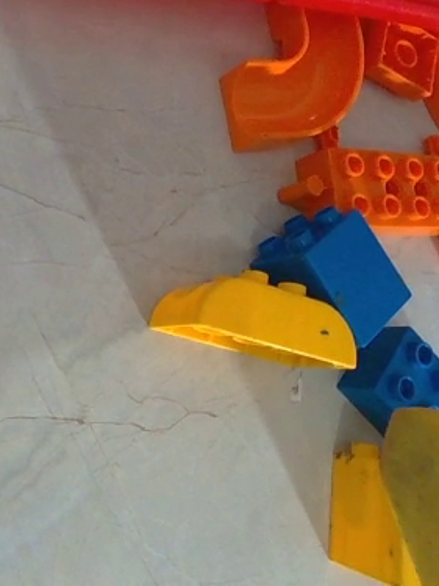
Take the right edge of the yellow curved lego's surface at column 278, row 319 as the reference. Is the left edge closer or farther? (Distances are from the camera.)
closer
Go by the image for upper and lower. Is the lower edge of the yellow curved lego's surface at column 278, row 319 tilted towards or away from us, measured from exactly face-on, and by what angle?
towards by 5 degrees
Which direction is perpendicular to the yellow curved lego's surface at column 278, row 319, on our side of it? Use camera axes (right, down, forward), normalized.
(0.56, -0.09, -0.83)
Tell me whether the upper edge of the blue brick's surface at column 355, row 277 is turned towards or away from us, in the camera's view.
away
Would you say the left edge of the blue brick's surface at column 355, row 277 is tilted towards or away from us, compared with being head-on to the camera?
towards
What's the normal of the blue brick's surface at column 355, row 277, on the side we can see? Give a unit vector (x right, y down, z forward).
(0.54, -0.09, -0.83)
